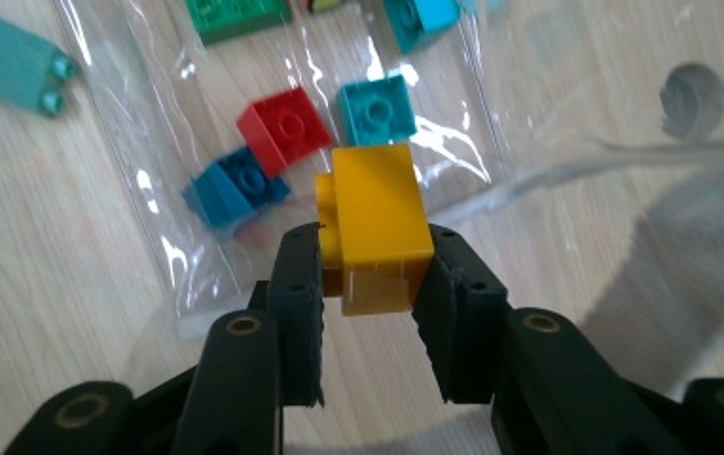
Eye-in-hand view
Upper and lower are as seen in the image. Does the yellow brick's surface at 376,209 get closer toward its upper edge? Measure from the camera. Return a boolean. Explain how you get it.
Normal (right, down, forward): (0.06, -0.48, -0.87)
Result: false
